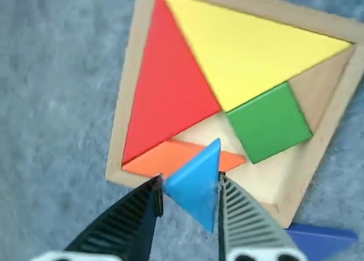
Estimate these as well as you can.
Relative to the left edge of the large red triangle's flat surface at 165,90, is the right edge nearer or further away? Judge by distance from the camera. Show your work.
Normal (right, down, forward): [-0.13, 0.34, -0.93]
Result: Nearer
